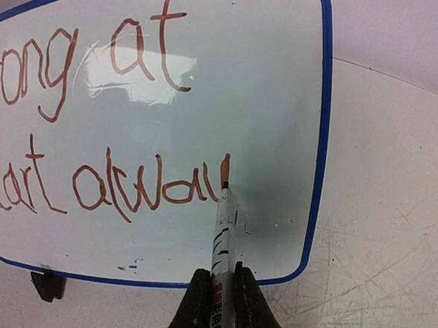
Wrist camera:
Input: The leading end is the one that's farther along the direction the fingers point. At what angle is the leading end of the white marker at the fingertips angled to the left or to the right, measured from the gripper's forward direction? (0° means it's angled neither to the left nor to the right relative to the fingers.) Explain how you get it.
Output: Ends: upper column 226, row 182; lower column 221, row 327
Axis, lower to upper (right, down, forward): (0.04, -0.38, 0.92)
Fingers: (0.00, -0.48, 0.88)
Result: right by 2 degrees
